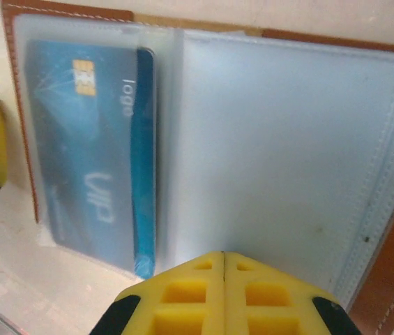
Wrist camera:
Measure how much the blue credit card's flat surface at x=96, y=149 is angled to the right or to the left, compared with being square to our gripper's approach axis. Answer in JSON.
{"direction": "left", "degrees": 21}
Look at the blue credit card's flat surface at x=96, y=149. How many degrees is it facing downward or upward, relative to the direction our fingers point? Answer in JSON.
{"direction": "up", "degrees": 3}
